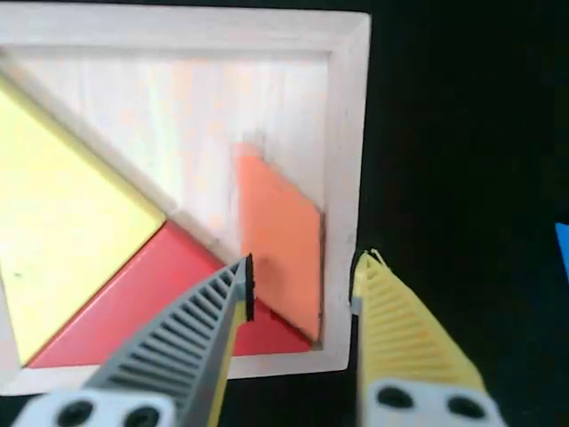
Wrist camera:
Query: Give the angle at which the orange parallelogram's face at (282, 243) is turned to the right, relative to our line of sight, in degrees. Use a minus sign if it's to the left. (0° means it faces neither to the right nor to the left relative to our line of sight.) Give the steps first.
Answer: Normal (right, down, forward): x=0.09, y=0.27, z=-0.96
Result: 5
